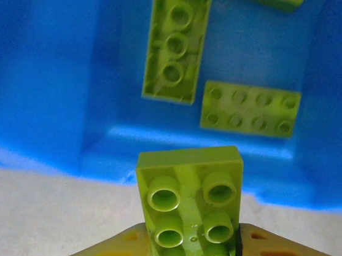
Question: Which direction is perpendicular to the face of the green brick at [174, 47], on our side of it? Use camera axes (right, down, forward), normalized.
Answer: [-0.07, 0.16, -0.98]

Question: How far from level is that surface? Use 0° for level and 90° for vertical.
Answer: 4 degrees

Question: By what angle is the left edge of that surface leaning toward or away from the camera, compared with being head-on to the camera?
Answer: 3 degrees away

